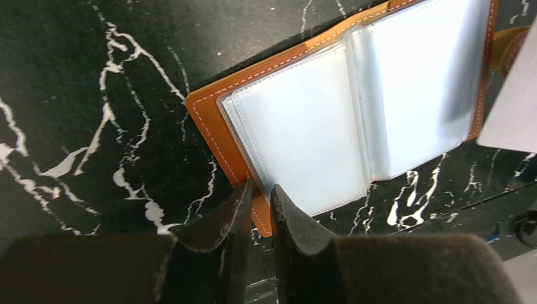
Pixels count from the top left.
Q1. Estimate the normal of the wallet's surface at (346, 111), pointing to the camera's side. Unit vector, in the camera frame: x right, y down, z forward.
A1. x=0.24, y=0.48, z=-0.85

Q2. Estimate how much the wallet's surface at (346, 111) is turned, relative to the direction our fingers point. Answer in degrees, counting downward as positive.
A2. -20

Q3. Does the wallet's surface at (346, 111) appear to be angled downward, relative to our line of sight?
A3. Yes

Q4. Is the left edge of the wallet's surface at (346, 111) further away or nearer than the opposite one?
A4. Nearer

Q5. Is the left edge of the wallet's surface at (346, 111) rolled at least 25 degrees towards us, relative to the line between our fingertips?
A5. No

